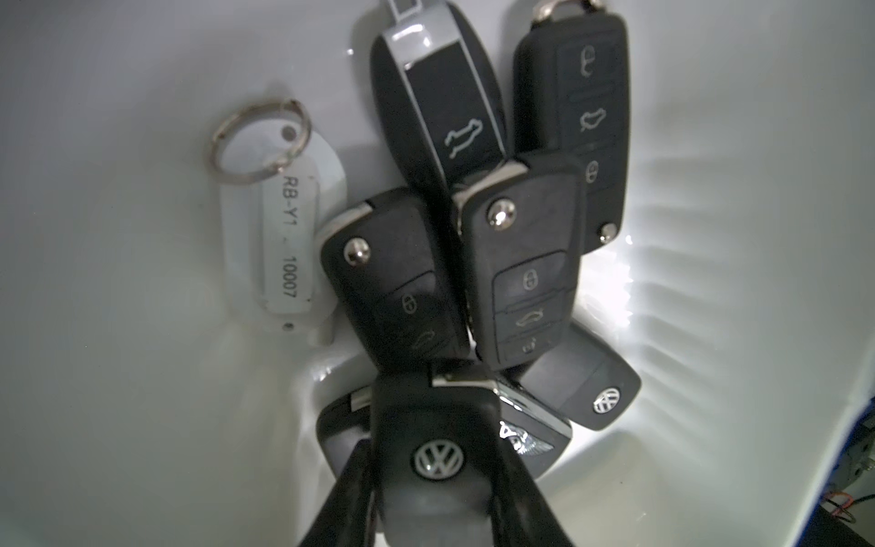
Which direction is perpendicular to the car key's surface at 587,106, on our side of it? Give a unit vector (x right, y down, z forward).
(0.22, 0.33, -0.92)

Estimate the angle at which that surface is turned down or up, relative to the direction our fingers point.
6 degrees up

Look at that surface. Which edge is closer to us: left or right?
Left

